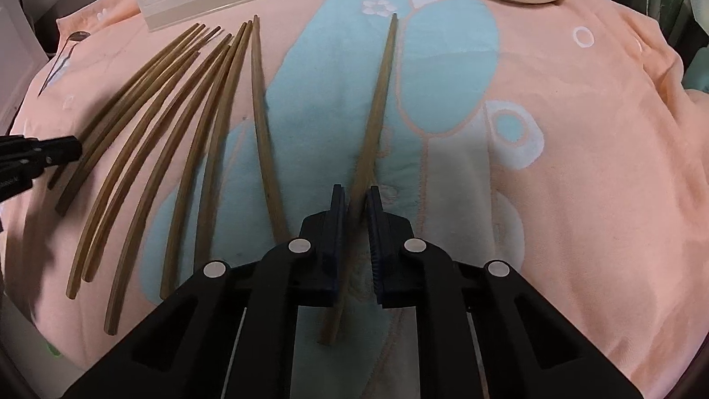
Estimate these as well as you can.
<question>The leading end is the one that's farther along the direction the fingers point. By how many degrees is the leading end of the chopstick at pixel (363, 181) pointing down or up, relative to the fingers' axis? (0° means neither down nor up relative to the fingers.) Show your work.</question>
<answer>Ends: upper (393, 13); lower (327, 345)
Axis, lower to upper (right, down, forward): x=0.19, y=-0.91, z=0.37
Fingers: x=-0.01, y=-0.50, z=0.86
Result: 38° up.</answer>
